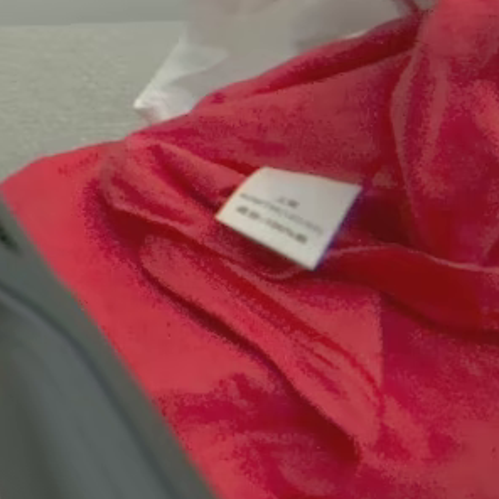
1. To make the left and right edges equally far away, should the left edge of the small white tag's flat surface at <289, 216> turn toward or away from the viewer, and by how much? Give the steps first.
Normal (right, down, forward): x=0.12, y=-0.62, z=-0.78
Result: Turn it away from the viewer by 10 degrees
